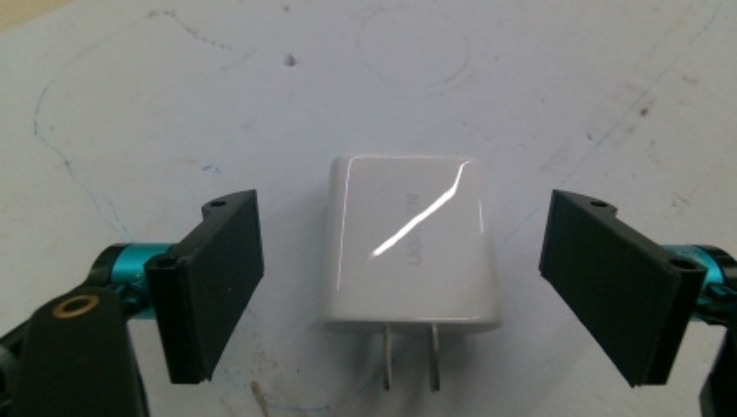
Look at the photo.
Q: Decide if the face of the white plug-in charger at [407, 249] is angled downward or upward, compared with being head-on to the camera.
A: Up
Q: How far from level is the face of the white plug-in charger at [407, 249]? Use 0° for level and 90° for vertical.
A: 2 degrees
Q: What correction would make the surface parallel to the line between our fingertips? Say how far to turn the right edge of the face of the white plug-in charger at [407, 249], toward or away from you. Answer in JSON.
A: {"turn": "toward", "degrees": 1}
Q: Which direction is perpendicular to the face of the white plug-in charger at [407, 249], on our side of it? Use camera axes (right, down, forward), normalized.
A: x=0.02, y=-0.41, z=-0.91
